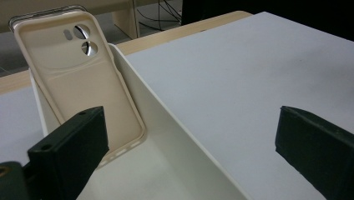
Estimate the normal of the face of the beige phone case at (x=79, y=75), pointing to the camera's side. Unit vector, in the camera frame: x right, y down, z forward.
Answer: [0.49, -0.05, -0.87]
